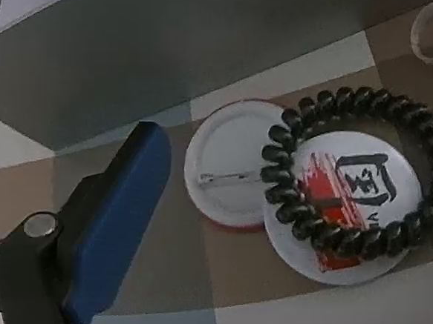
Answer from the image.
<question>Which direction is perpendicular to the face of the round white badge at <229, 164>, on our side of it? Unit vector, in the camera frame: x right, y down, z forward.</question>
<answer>[-0.42, -0.28, -0.86]</answer>
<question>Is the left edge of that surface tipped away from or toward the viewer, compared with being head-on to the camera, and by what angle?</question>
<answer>25 degrees away</answer>
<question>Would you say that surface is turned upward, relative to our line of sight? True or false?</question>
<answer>true</answer>
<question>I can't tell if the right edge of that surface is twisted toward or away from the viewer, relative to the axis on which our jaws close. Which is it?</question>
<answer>toward</answer>
